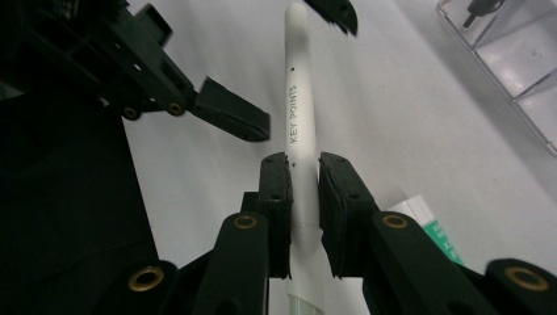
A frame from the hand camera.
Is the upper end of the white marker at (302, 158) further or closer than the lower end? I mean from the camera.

Further.

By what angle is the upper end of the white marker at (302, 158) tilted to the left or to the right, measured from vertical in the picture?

3° left.

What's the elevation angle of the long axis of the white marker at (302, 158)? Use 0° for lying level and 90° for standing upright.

8°.

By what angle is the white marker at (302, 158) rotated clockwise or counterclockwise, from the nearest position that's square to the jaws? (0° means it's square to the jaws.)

1° CCW.

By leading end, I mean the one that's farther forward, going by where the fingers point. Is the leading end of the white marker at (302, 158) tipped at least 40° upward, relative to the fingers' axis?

Yes.

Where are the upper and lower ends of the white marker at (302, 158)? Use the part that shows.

(295, 3) and (309, 314)

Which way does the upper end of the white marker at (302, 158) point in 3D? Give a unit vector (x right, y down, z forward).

(-0.01, -0.92, 0.40)

